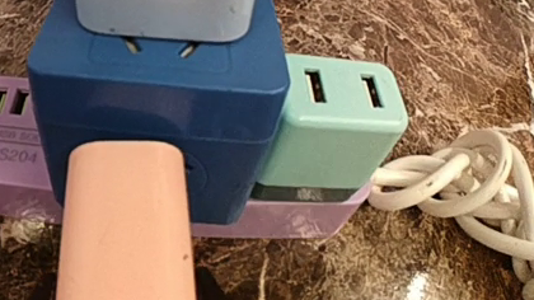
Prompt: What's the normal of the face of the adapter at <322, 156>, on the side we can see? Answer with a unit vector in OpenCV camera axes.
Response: (0.09, 0.77, -0.63)

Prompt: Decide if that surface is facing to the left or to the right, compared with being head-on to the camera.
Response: right

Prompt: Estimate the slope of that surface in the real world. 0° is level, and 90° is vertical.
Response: 83 degrees

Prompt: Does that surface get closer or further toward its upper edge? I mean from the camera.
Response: closer

